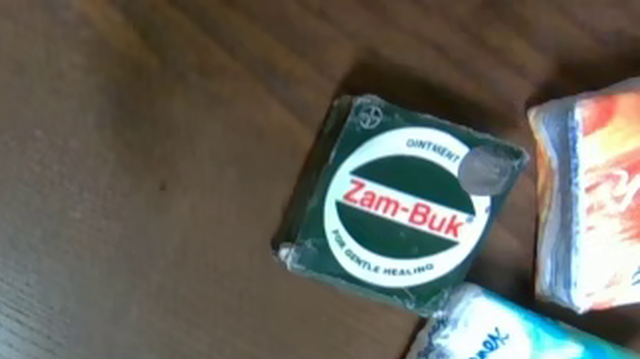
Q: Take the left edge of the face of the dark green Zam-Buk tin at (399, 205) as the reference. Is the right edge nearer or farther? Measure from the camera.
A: Farther.
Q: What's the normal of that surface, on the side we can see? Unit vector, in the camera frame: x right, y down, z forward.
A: (0.29, -0.02, -0.96)
